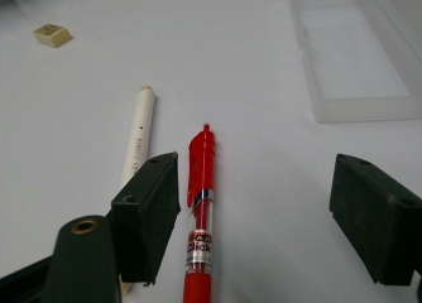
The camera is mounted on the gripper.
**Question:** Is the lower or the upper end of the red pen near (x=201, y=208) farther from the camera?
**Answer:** the upper end

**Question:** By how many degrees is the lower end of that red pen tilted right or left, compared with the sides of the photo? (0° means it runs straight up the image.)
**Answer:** 1 degree left

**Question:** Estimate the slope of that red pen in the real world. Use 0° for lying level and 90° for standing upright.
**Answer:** 0 degrees

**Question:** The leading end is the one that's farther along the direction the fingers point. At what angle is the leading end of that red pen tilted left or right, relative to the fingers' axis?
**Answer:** 3 degrees left

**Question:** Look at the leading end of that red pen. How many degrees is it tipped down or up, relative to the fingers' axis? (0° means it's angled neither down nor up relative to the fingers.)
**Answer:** 32 degrees up

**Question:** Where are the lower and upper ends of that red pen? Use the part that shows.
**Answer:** (x=198, y=302) and (x=203, y=124)

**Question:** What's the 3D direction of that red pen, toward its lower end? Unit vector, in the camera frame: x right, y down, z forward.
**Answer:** x=0.00, y=0.76, z=-0.65

